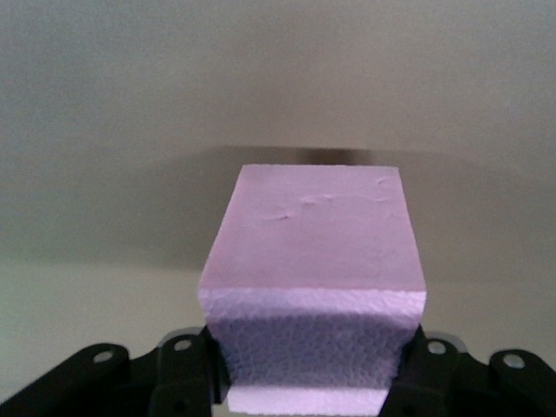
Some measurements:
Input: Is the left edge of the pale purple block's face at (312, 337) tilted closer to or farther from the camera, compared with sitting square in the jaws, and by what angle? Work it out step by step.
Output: Normal (right, down, forward): x=-0.13, y=0.57, z=-0.81
Line between the fingertips: x=0.99, y=-0.01, z=-0.17
Result: 0 degrees
